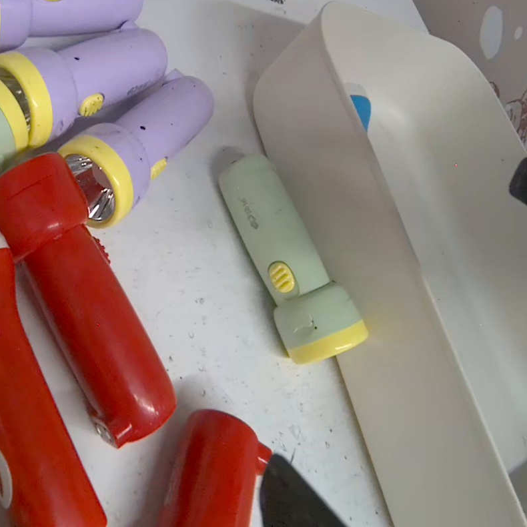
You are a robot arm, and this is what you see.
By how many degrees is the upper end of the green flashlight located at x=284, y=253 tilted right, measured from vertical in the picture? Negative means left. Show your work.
Ends: upper x=237, y=160; lower x=335, y=355
Result: -27
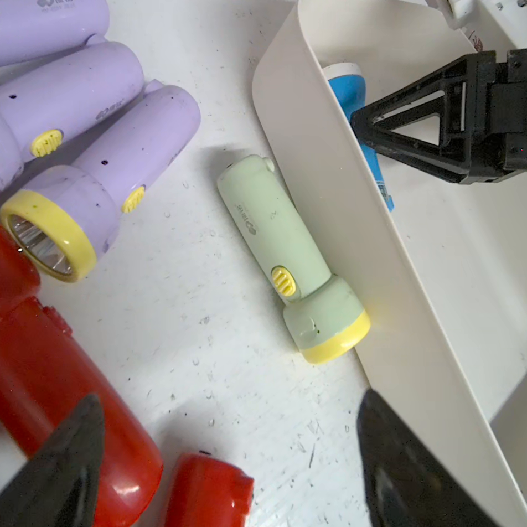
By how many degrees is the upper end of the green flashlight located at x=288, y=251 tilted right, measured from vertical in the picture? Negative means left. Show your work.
Ends: upper x=237, y=161; lower x=345, y=351
Result: -30
